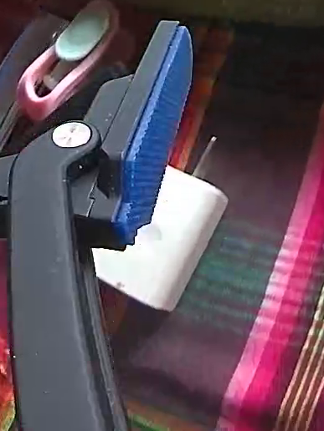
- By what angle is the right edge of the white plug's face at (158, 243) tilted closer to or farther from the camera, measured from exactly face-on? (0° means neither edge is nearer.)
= Closer to the camera by 17°
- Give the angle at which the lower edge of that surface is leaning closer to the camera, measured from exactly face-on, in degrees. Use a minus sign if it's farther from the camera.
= 8
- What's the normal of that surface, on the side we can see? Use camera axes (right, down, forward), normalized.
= (-0.28, -0.18, -0.94)
